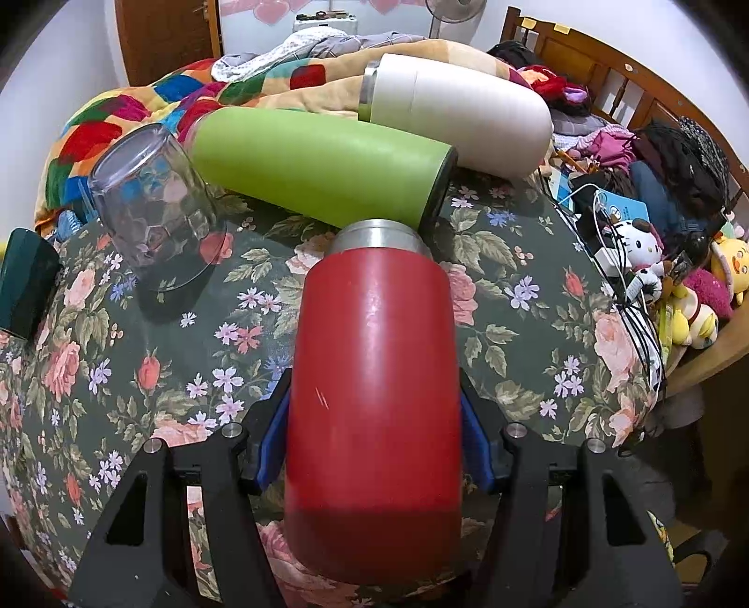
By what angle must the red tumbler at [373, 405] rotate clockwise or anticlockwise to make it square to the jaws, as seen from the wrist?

turn it 1° anticlockwise

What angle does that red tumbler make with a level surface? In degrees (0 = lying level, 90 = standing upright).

1°

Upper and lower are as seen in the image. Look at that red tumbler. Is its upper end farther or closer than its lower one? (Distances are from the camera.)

farther

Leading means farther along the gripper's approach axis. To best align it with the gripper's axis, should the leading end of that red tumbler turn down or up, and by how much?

turn it 48° down

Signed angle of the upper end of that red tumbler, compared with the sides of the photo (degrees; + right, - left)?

1

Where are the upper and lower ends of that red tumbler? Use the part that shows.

[376, 219] and [372, 584]

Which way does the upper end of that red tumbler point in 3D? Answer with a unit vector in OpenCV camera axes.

x=0.01, y=-0.90, z=0.43

